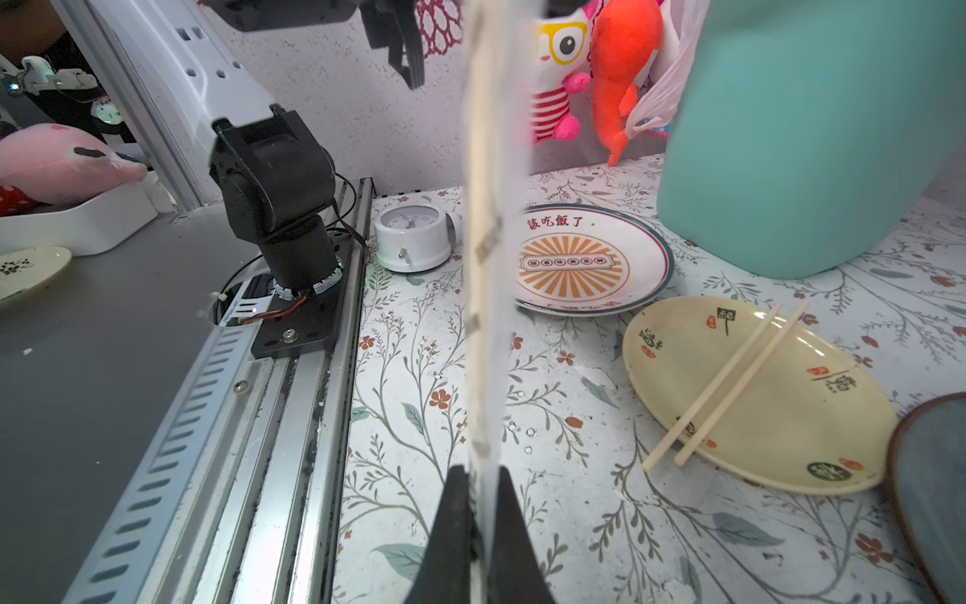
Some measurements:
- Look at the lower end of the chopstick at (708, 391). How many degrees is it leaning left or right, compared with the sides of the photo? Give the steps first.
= Ends: lower (643, 470); upper (780, 304)
Result: left by 40°
